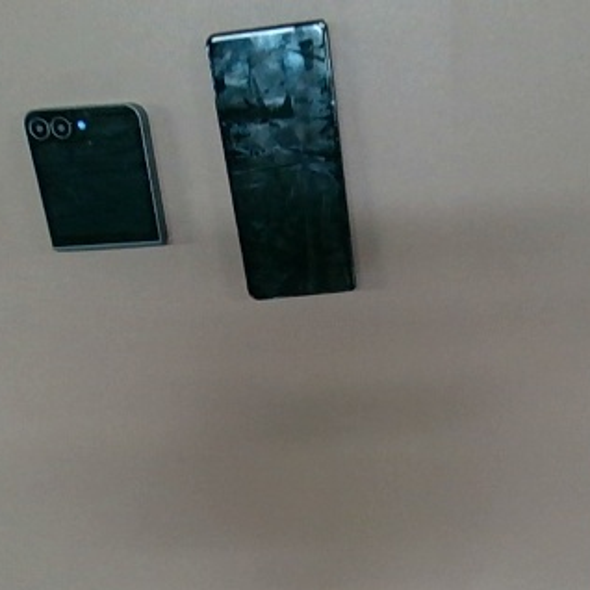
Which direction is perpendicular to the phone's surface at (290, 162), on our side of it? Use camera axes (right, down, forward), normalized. x=-0.12, y=0.23, z=-0.97
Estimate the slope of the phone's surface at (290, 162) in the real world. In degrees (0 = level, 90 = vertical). 3°
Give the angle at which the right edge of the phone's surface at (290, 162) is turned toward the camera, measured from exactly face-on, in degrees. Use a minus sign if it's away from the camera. 7
